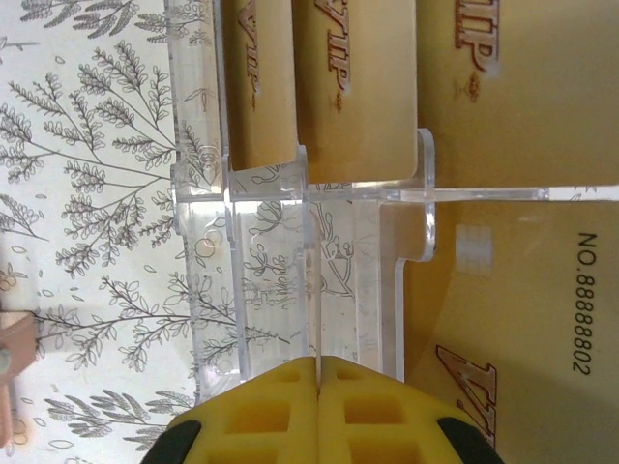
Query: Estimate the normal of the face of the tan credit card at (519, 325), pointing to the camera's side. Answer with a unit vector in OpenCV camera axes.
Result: x=-0.84, y=0.08, z=-0.54
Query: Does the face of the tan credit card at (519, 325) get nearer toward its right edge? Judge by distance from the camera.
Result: Yes.
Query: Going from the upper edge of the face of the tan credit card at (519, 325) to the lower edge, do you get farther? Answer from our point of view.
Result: Yes.
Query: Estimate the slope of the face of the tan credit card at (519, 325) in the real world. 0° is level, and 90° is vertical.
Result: 56 deg.
